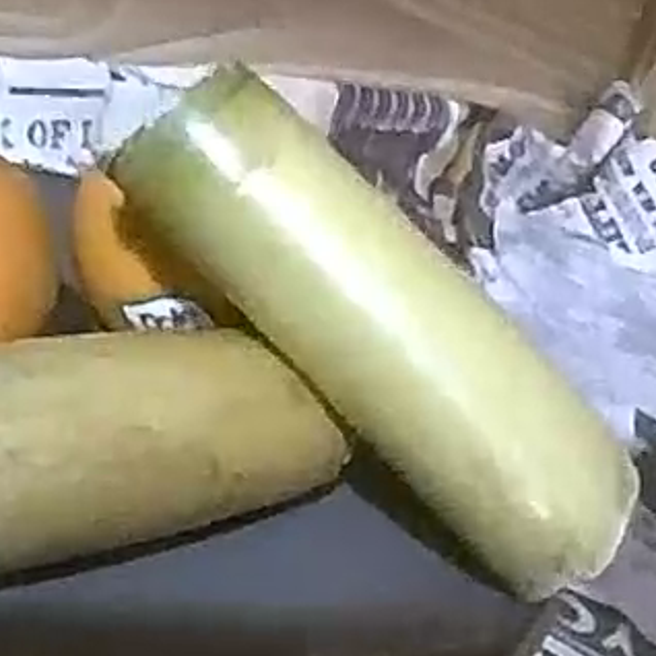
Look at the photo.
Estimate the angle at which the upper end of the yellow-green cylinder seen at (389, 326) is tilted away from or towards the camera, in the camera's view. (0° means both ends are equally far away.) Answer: towards the camera by 4°
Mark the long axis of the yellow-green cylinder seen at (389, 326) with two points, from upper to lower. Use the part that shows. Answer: (152, 108) and (606, 563)
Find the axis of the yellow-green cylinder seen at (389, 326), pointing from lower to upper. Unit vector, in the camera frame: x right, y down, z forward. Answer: (-0.72, -0.70, -0.03)
